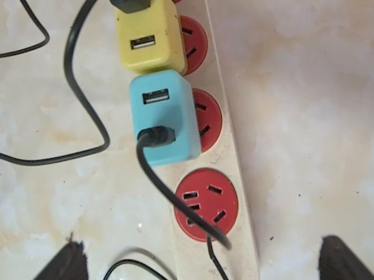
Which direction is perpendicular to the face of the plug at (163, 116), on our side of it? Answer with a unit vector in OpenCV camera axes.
(-0.18, -0.06, -0.98)
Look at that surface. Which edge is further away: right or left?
Left
